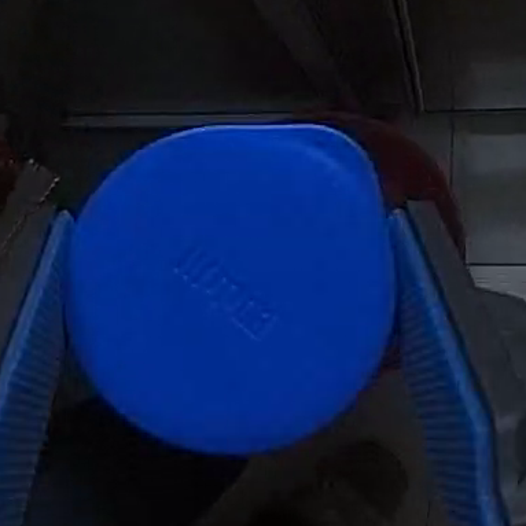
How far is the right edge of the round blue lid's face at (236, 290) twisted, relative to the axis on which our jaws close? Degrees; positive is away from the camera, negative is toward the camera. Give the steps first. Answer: Normal (right, down, forward): x=0.00, y=0.07, z=-1.00
Line between the fingertips: x=1.00, y=0.00, z=0.04
Result: -3
